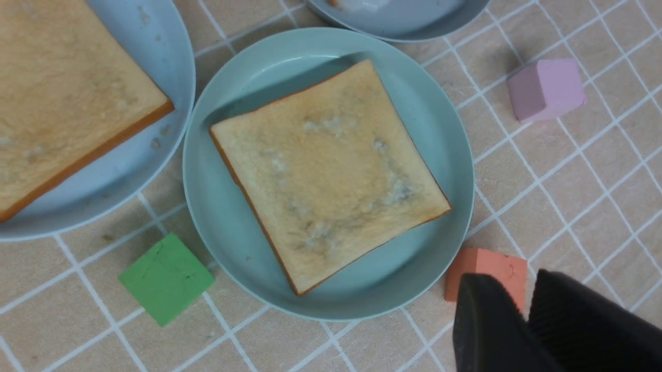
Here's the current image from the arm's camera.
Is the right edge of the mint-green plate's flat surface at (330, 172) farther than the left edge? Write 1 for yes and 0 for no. 1
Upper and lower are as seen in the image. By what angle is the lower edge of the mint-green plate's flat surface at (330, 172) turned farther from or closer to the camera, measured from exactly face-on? closer by 15°
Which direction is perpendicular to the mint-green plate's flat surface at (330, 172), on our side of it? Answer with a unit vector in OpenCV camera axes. x=0.24, y=-0.22, z=-0.95
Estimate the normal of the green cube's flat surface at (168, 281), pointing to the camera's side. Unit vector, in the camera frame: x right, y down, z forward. x=0.26, y=-0.20, z=-0.94
